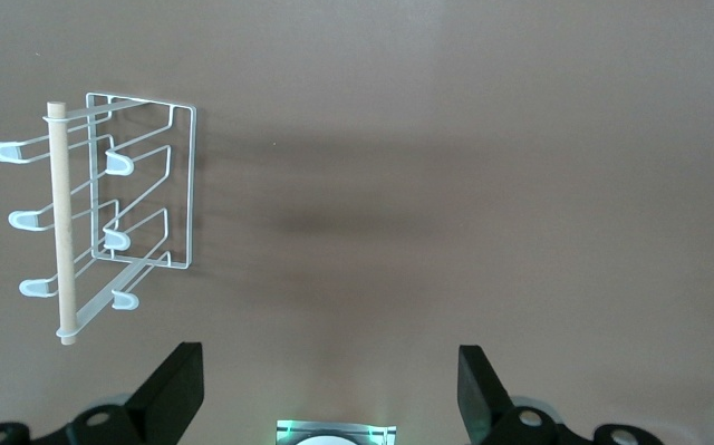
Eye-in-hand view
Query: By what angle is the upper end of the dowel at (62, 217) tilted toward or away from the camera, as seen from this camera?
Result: 23° toward
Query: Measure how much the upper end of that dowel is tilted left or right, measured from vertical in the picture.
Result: 3° left
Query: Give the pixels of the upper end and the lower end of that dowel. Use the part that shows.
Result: (57, 102) and (68, 333)
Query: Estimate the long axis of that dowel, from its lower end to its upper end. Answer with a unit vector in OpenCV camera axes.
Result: x=0.15, y=-0.92, z=-0.36
